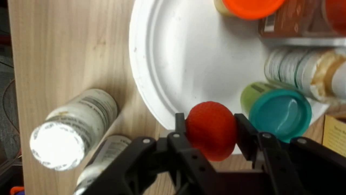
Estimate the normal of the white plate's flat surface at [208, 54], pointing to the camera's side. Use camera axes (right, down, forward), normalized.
x=0.03, y=0.28, z=-0.96

